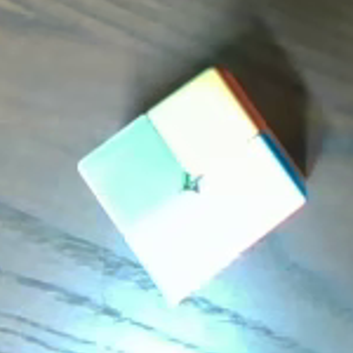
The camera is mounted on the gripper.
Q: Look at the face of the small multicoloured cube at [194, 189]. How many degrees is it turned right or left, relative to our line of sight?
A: Left by 8°.
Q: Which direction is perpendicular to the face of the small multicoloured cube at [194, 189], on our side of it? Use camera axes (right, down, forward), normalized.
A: (-0.16, 0.09, -0.98)
